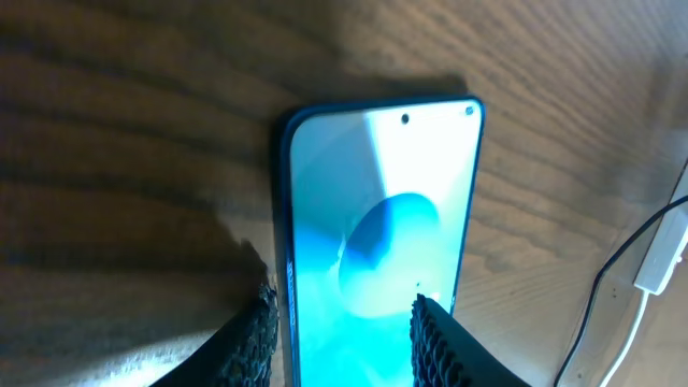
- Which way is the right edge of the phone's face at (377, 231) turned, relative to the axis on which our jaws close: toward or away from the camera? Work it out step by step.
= Normal (right, down, forward): x=0.56, y=0.31, z=-0.77
Line between the fingertips: x=1.00, y=0.01, z=-0.01
Result: Away from the camera.
